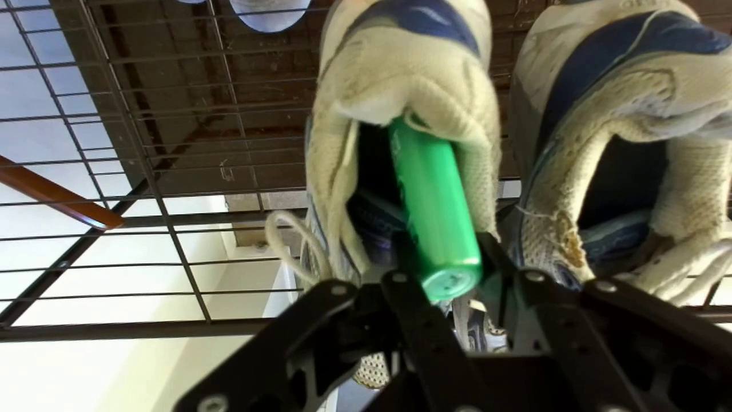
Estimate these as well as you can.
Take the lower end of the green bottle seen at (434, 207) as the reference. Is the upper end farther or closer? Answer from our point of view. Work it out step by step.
Ends: upper (409, 114); lower (460, 301)
Axis, lower to upper (right, down, forward): (-0.16, -0.87, 0.46)
Result: farther
